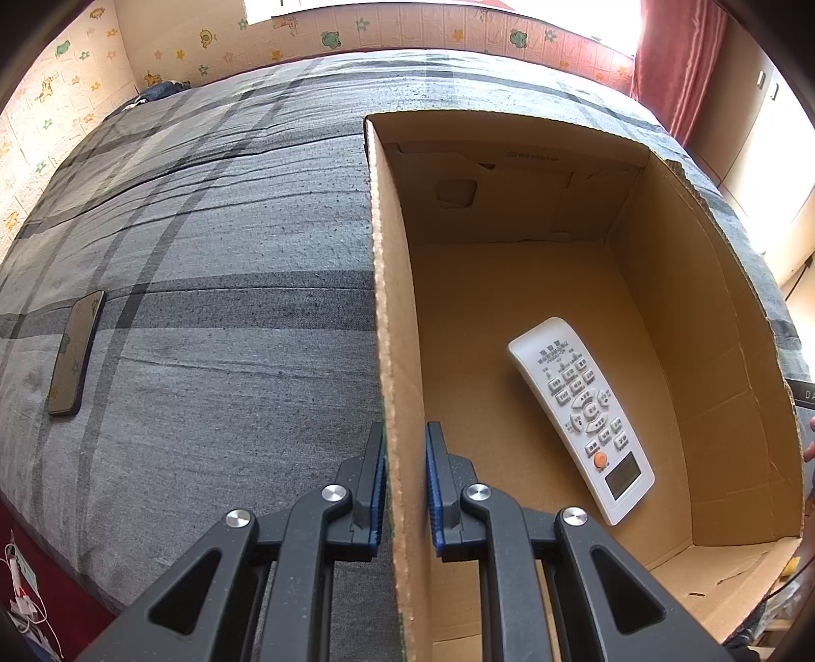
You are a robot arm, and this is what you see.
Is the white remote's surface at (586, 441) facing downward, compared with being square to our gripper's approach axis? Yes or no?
No
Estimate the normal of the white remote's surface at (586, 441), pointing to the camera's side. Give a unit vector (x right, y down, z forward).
(0.04, -0.41, -0.91)
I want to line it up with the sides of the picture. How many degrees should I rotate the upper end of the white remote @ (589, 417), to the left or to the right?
Turn it 28° right
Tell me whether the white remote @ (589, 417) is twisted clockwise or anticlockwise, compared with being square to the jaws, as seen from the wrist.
Anticlockwise
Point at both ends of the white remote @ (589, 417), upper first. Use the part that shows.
(533, 325) and (634, 513)
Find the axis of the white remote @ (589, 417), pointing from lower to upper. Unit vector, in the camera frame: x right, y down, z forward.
(-0.48, -0.81, 0.34)
